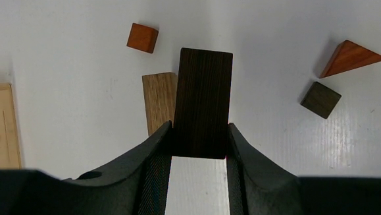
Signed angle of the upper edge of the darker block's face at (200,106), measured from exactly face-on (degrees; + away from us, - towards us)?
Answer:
5
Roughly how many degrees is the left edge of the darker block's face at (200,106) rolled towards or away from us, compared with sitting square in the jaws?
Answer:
Towards by 3 degrees.
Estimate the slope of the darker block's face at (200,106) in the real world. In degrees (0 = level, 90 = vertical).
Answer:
16 degrees.
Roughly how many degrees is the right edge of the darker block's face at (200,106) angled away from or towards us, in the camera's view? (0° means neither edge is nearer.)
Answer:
0 degrees.
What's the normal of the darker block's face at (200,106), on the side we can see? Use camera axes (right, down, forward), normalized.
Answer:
x=-0.03, y=-0.08, z=-1.00
